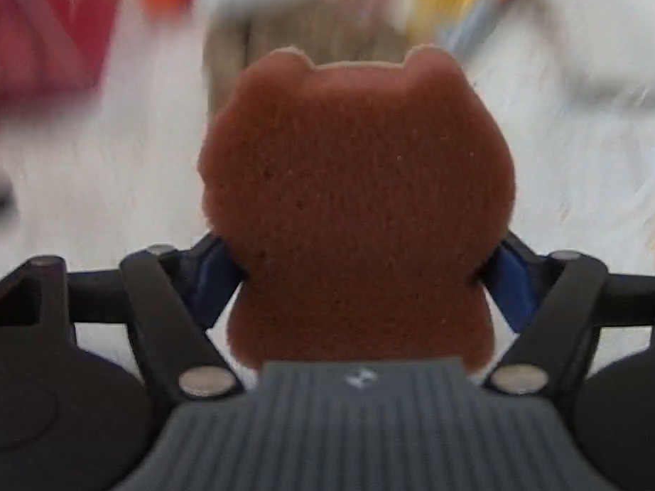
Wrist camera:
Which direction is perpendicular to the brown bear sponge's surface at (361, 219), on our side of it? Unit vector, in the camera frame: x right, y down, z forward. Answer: (-0.06, 0.37, -0.93)
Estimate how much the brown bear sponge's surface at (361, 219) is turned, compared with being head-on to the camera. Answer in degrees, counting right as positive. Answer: 0
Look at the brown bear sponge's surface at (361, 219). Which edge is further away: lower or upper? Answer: lower
